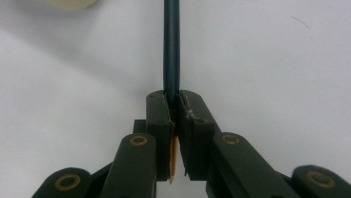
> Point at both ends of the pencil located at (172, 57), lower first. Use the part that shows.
(172, 108) and (172, 0)
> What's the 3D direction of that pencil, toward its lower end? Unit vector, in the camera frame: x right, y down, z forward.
(0.00, 1.00, 0.09)
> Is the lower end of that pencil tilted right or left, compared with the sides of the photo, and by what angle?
0°
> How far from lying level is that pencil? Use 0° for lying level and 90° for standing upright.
2°
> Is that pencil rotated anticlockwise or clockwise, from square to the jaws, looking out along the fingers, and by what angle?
anticlockwise by 1°
